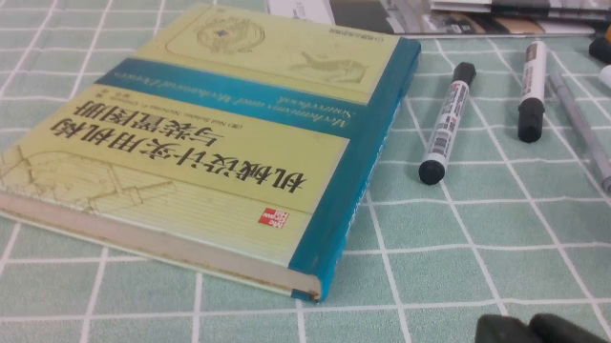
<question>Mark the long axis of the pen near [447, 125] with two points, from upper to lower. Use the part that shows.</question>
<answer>[468, 62] and [427, 184]</answer>
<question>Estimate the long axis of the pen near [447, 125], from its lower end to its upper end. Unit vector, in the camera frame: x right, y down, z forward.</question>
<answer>(0.33, -0.53, 0.78)</answer>
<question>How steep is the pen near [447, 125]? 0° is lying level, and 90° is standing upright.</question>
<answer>2°.</answer>
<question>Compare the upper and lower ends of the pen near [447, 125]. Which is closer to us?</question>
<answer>Lower.</answer>
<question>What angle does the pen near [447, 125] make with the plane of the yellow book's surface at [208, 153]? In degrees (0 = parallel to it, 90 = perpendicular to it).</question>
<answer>2°.</answer>
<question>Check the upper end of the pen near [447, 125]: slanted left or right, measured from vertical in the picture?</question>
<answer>Right.</answer>
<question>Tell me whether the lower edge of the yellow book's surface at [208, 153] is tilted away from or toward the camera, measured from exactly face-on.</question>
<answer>Toward.</answer>
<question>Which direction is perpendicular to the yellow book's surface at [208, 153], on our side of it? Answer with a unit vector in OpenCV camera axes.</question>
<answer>(0.05, -0.80, -0.60)</answer>
